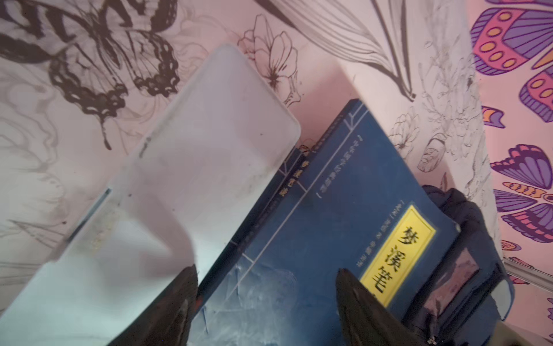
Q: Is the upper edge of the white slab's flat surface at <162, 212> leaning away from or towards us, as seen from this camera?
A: Towards us.
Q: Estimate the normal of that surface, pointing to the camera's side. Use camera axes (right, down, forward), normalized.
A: (0.52, 0.21, -0.83)
